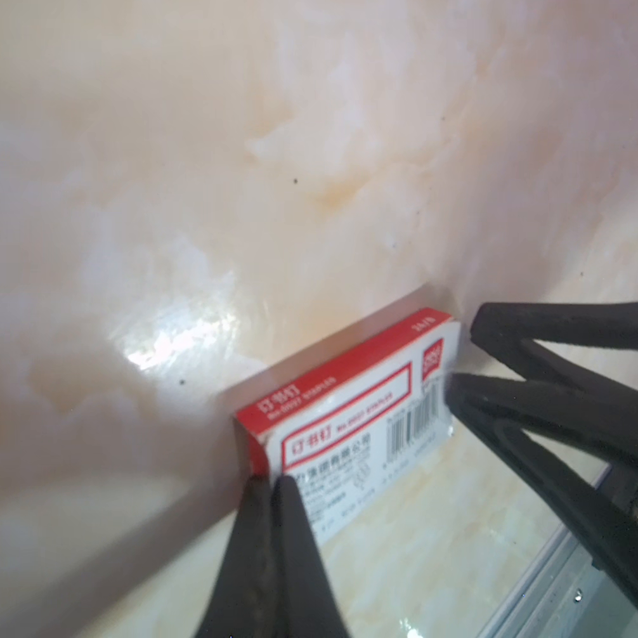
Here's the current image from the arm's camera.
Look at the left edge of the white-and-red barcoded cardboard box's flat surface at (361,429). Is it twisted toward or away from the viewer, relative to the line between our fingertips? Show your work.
Normal (right, down, forward): (0.65, 0.30, -0.70)
Line between the fingertips: (0.99, -0.01, 0.13)
Result: toward the viewer
